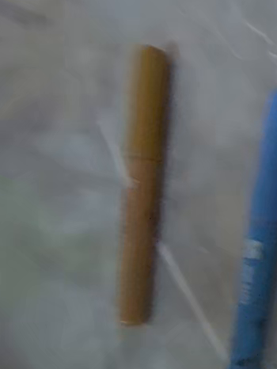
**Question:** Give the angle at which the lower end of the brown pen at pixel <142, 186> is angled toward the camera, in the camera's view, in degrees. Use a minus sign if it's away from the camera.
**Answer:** 14

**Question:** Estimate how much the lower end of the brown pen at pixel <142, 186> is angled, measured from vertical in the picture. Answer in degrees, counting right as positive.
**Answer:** -4

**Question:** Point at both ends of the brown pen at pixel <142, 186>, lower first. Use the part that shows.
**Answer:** <132, 325> and <153, 47>

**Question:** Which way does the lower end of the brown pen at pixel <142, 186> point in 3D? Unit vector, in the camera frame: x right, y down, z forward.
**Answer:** [-0.08, 0.97, -0.24]

